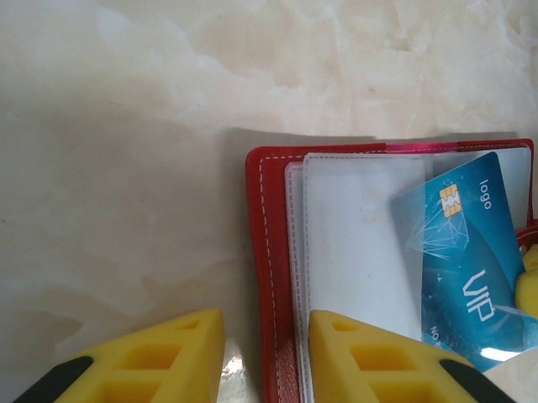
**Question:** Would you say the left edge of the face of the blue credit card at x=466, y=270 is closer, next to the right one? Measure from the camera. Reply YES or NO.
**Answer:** YES

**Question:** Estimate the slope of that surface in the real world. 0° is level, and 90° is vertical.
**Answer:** 10°

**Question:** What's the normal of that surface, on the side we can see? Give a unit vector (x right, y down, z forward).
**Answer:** x=0.33, y=0.07, z=-0.94

